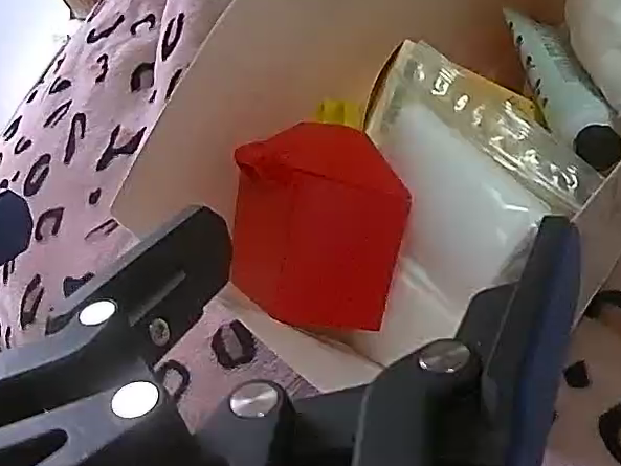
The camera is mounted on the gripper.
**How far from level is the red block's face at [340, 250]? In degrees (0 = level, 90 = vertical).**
61°.

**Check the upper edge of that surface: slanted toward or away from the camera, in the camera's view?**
Toward.

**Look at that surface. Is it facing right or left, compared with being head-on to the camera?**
Right.

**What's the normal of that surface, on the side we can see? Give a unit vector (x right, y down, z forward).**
(0.40, 0.20, -0.89)

